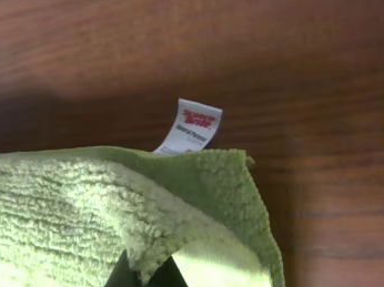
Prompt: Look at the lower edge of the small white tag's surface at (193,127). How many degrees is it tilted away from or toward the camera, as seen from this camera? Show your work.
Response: Normal (right, down, forward): [-0.33, -0.04, -0.94]
Result: Toward the camera by 5°.

